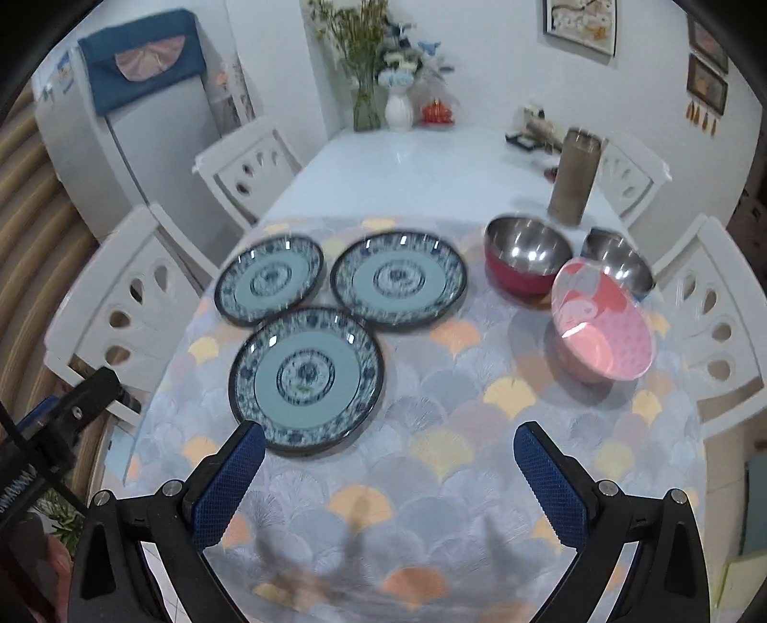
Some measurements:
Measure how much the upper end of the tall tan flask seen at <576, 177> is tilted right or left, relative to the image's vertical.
11 degrees right
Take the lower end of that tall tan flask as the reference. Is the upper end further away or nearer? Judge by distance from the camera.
Nearer
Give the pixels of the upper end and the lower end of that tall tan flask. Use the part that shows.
<584, 129> and <564, 225>
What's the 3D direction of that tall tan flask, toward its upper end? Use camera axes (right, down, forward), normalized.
(-0.14, -0.65, -0.75)
